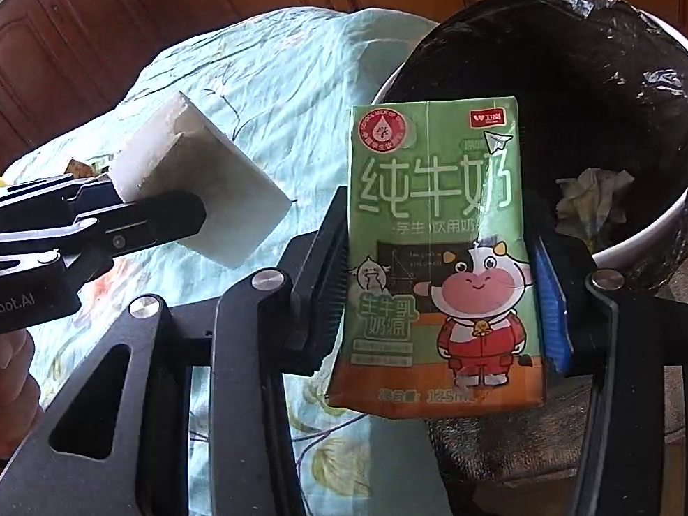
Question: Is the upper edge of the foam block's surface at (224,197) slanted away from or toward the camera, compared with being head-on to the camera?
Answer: toward

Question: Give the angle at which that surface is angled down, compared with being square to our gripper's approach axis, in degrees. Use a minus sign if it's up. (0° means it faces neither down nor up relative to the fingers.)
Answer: 16

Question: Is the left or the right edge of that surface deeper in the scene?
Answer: right

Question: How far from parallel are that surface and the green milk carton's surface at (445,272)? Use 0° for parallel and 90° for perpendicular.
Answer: 76 degrees

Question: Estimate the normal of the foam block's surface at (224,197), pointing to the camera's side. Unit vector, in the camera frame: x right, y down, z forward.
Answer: [0.53, 0.64, -0.56]

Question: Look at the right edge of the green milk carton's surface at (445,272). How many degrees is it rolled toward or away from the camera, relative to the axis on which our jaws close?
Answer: toward by 7 degrees

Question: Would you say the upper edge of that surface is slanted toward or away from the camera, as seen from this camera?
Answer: away

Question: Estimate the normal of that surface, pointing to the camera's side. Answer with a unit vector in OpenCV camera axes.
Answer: [-0.30, -0.21, -0.93]

